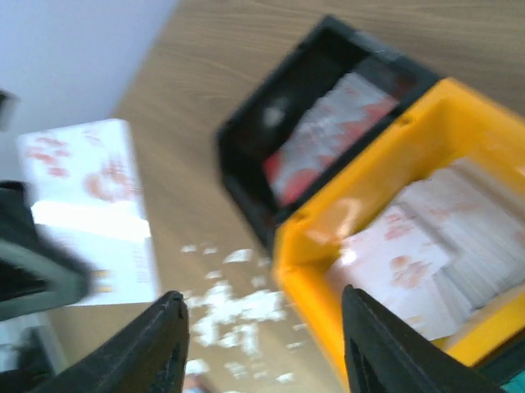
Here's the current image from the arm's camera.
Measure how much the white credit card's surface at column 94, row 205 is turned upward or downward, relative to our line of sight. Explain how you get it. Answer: Normal (right, down, forward): x=-0.15, y=0.16, z=-0.98
Result: 13° down
